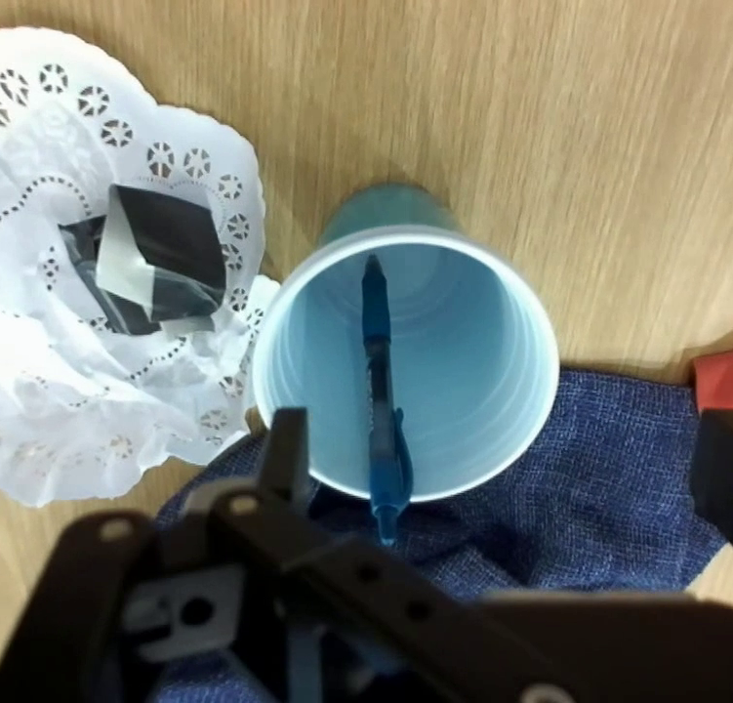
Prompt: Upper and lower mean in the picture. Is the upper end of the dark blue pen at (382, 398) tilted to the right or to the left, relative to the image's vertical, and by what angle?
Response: 5° left

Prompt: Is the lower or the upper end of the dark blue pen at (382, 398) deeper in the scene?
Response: Upper

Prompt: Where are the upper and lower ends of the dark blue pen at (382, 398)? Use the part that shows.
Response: (369, 256) and (396, 543)

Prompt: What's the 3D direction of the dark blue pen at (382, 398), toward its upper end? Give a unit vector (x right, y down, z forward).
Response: x=-0.06, y=-0.75, z=0.66

